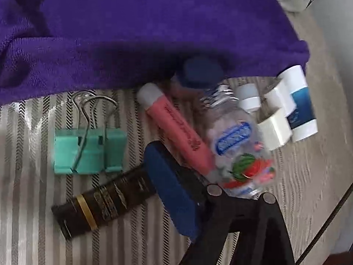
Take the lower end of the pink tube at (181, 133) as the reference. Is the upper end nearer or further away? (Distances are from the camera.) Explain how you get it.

Ends: upper (141, 88); lower (217, 179)
Axis, lower to upper (right, down, forward): x=-0.66, y=-0.73, z=-0.16
Result: nearer

